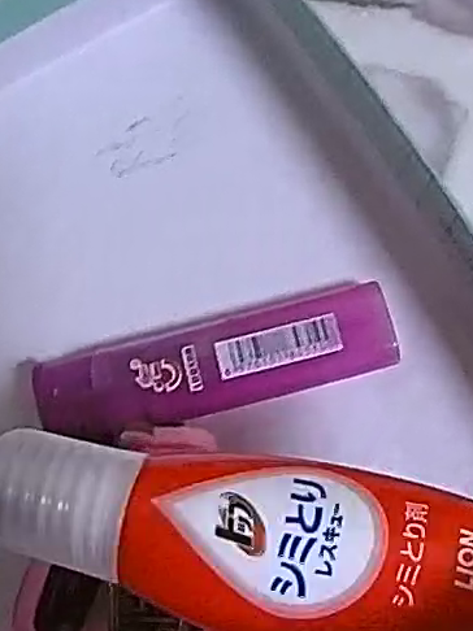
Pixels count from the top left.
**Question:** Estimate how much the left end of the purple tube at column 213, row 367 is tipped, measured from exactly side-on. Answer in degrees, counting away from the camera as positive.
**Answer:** 4

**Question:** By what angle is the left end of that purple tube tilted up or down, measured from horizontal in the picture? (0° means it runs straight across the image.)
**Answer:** 14° down

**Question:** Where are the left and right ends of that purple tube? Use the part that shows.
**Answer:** column 33, row 411 and column 392, row 318

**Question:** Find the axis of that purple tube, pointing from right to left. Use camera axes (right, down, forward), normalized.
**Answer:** x=-0.97, y=0.25, z=0.02

